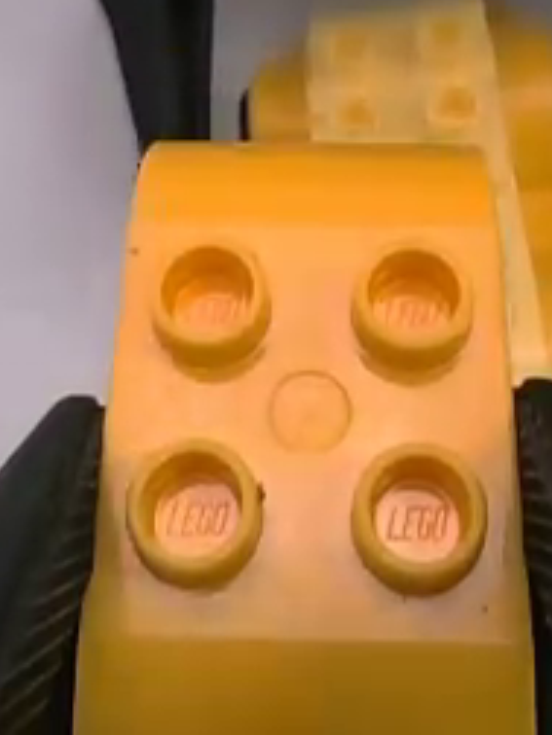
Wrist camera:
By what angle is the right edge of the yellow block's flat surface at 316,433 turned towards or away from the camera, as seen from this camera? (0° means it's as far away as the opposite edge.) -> 2° towards the camera
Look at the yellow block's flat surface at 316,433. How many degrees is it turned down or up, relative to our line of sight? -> 16° up
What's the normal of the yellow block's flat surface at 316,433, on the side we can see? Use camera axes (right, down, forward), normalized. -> (-0.06, -0.32, -0.95)
